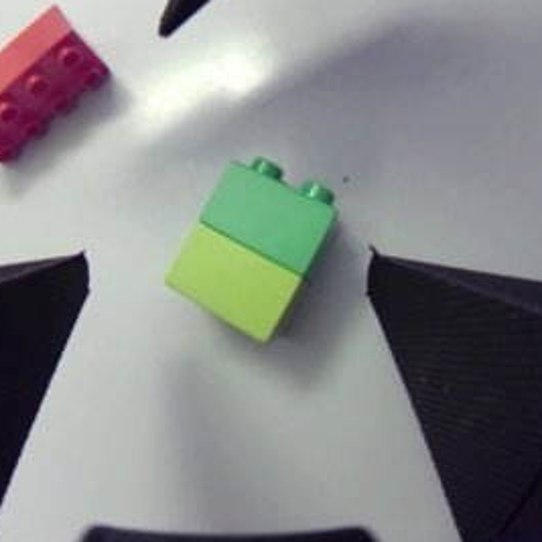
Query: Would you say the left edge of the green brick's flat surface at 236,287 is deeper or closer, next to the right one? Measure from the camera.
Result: deeper
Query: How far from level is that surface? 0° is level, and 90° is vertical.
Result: 0 deg
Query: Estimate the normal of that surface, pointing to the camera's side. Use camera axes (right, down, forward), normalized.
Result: x=-0.14, y=-0.08, z=-0.99
